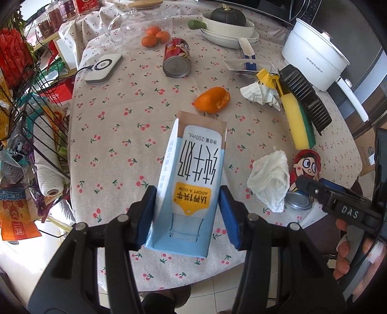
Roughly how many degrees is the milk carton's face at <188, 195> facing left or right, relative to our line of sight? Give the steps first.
Normal (right, down, forward): (0.17, -0.36, -0.92)
Result: 8 degrees right
